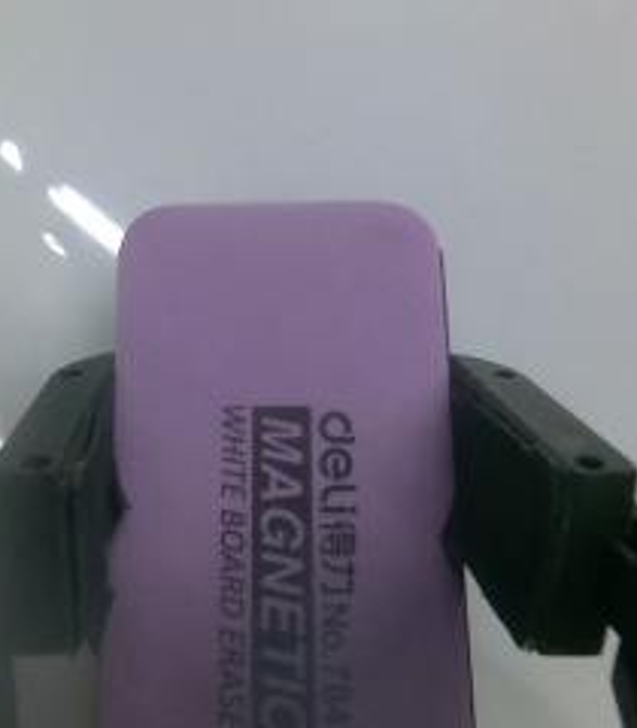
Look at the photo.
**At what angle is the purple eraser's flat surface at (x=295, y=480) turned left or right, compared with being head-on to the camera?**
4° right

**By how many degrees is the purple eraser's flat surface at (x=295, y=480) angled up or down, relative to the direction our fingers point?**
26° up

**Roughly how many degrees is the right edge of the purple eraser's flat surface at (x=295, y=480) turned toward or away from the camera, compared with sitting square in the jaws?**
3° toward the camera

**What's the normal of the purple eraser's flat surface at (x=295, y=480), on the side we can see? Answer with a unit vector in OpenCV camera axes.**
(0.10, -0.13, -0.99)

